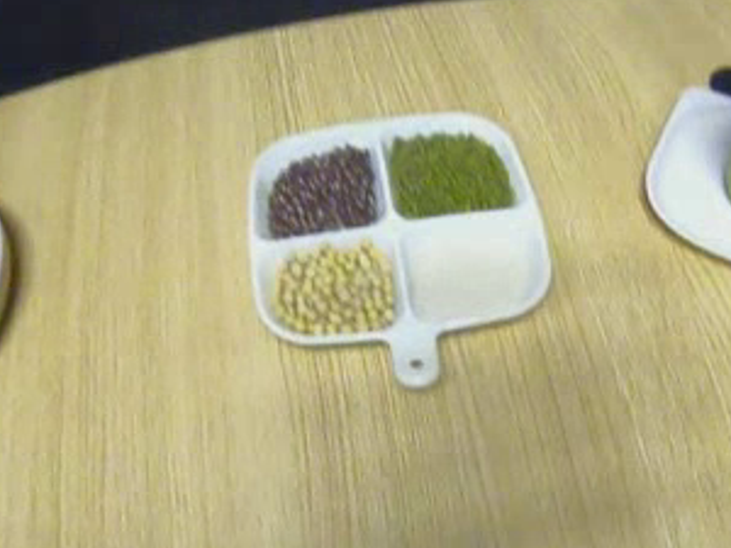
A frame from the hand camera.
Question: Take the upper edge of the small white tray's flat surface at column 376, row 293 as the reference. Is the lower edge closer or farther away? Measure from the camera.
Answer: Closer.

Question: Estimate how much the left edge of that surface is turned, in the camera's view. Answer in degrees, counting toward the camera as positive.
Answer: -6

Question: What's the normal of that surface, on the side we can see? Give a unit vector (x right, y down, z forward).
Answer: (-0.10, -0.55, -0.83)

